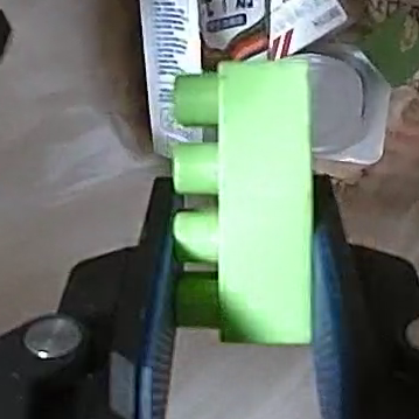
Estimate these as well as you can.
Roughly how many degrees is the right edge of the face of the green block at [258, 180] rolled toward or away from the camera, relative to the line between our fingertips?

7 deg toward

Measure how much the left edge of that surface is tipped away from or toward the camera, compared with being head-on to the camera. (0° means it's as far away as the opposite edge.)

5 deg away

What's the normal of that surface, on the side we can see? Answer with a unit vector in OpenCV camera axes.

(-0.16, 0.01, -0.99)

